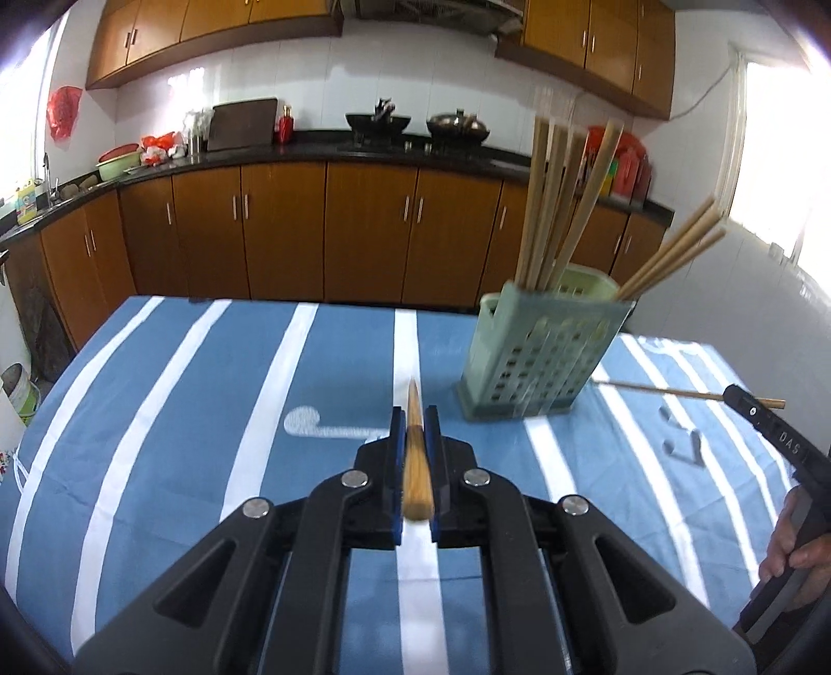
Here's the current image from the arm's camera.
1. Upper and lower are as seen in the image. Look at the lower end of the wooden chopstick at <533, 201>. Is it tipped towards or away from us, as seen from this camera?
Away from us
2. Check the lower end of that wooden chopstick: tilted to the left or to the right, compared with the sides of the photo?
To the left
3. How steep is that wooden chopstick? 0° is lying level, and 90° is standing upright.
65 degrees
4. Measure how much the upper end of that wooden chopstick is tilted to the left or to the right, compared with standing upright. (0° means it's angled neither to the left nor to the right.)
To the left by 6 degrees
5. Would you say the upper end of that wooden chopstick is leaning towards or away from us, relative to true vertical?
Towards us
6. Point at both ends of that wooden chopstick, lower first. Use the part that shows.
<518, 287> and <542, 116>
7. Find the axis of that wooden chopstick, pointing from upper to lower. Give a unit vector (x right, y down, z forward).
(0.12, 0.53, 0.84)
